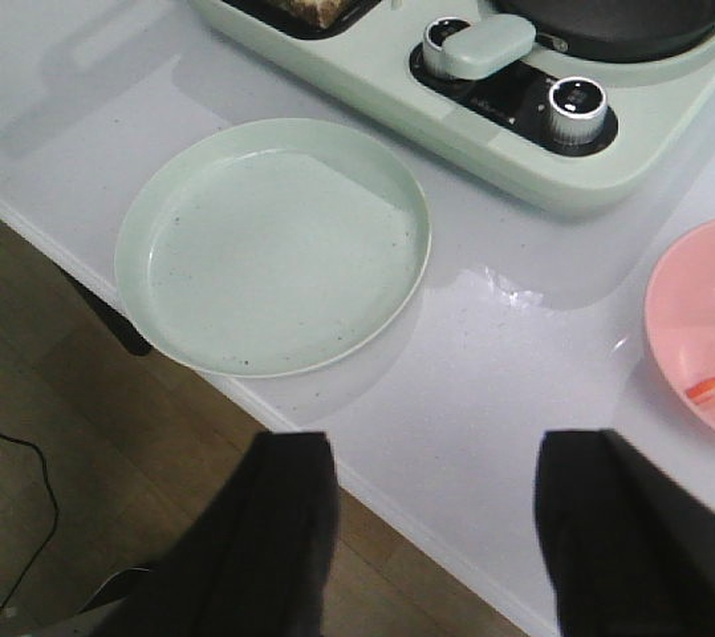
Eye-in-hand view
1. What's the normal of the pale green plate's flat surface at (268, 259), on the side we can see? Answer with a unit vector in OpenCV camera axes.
(-0.12, -0.48, -0.87)
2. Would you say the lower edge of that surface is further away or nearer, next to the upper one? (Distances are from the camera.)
nearer
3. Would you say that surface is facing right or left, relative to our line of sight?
left
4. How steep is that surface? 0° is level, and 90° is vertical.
1 degree
